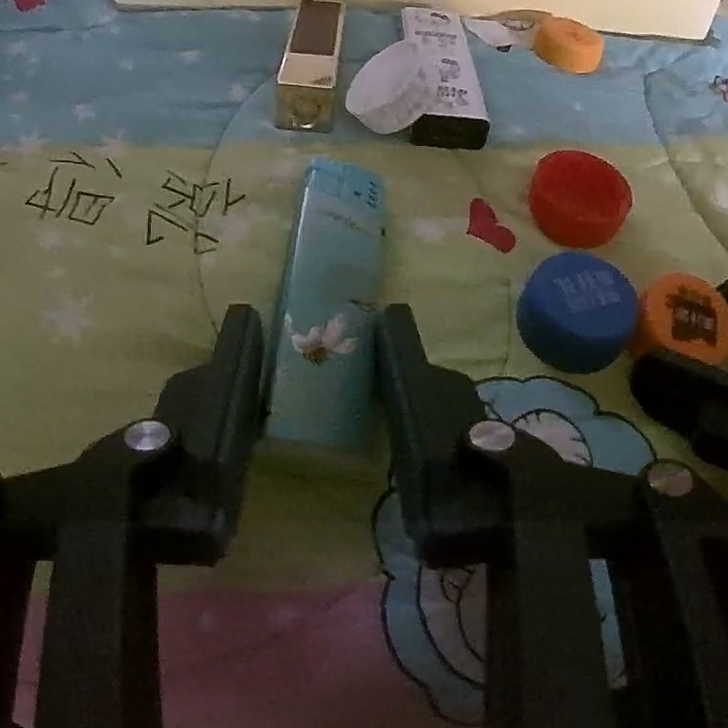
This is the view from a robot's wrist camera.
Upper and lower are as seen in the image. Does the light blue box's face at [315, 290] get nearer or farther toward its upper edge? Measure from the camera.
Farther
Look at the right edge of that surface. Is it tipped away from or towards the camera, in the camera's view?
Away from the camera
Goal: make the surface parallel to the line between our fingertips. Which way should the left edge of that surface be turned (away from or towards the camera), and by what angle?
Turn it 11 degrees away from the camera
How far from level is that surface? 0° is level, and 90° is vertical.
7 degrees
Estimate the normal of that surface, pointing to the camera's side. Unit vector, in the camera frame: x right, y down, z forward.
(0.25, -0.50, -0.83)
